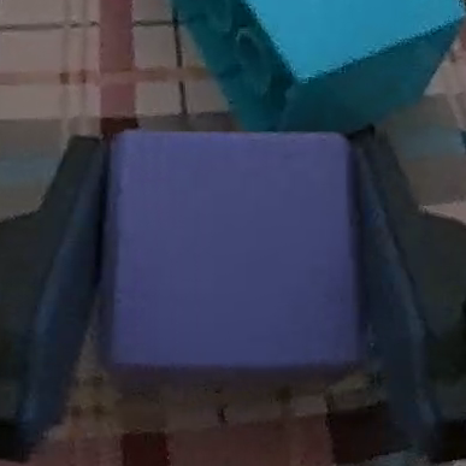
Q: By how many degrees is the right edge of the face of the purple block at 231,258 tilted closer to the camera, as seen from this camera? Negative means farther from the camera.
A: -6
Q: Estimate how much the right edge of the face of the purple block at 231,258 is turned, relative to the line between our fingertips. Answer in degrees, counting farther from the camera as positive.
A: 5
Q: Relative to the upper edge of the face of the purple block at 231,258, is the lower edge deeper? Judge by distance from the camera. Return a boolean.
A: False
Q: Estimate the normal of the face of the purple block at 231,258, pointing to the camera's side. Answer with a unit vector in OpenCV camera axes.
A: x=0.11, y=-0.21, z=-0.97
